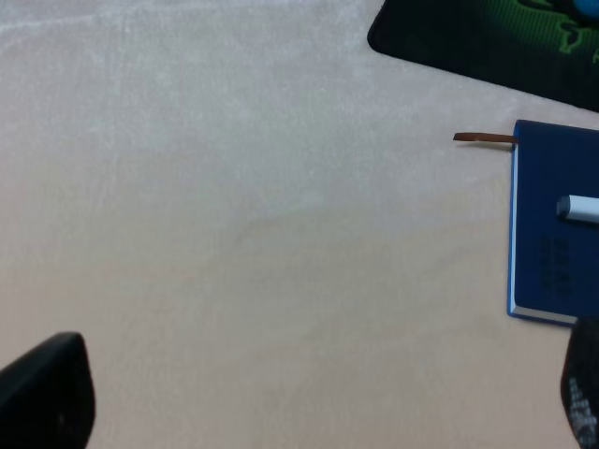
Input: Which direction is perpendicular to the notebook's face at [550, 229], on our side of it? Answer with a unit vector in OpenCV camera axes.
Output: (-0.04, -0.51, -0.86)
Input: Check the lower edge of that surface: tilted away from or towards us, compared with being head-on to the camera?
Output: Towards us
